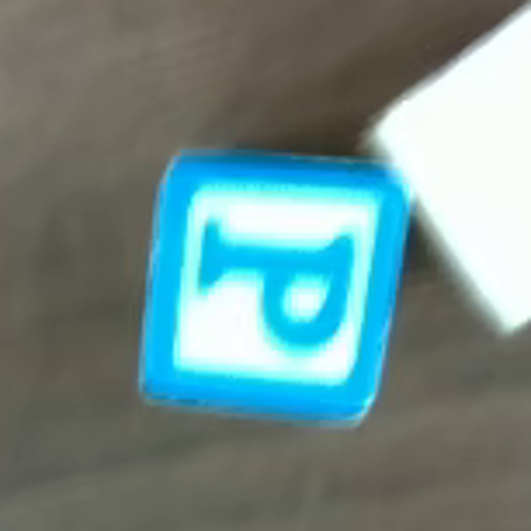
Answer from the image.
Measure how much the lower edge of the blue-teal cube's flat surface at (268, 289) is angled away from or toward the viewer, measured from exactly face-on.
6 deg away

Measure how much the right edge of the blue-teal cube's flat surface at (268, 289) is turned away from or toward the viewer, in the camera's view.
3 deg toward

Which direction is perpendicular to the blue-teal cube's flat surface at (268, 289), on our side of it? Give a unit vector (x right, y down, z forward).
[-0.05, 0.08, -1.00]

